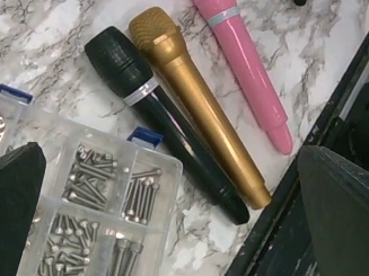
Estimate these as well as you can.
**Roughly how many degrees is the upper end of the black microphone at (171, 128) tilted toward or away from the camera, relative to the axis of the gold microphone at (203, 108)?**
3° toward the camera.

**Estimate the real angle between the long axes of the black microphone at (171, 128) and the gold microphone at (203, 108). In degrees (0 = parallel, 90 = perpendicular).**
5°.

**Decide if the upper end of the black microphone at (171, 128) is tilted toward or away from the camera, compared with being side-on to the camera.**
Toward the camera.

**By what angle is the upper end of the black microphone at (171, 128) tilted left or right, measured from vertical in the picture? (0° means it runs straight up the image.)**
38° left.

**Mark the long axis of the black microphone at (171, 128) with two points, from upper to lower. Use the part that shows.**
(97, 34) and (246, 222)

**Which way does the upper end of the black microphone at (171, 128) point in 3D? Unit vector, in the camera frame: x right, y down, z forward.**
[-0.59, -0.76, -0.28]

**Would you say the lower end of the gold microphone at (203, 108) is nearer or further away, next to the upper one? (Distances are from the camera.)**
Further away.

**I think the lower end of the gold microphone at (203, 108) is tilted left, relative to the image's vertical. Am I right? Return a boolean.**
False

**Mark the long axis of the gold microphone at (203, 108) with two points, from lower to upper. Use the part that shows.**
(267, 204) and (140, 14)

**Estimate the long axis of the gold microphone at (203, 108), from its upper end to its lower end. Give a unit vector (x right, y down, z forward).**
[0.55, 0.80, 0.22]

